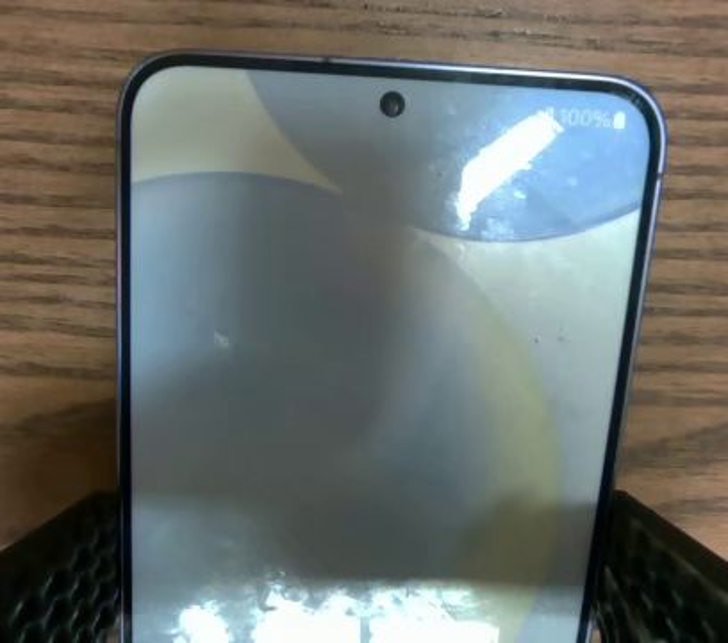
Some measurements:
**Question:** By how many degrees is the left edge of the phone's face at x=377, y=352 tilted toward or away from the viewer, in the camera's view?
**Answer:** 4° toward.

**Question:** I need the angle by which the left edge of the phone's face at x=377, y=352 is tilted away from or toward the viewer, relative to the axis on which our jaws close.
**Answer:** 1° toward.

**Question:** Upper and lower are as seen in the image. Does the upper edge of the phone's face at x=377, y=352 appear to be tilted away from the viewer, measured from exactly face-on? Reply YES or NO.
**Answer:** NO

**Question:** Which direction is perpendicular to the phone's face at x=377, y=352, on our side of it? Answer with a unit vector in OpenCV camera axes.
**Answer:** x=0.04, y=0.17, z=-0.98

